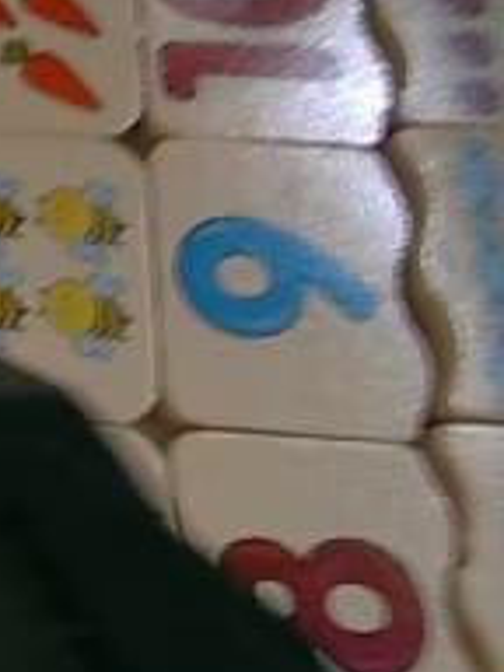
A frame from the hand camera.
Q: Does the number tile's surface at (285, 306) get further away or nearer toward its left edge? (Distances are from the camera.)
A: nearer
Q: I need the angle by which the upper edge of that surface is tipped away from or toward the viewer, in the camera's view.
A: away by 21 deg
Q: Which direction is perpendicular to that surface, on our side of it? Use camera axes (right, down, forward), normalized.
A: [0.38, -0.31, -0.87]
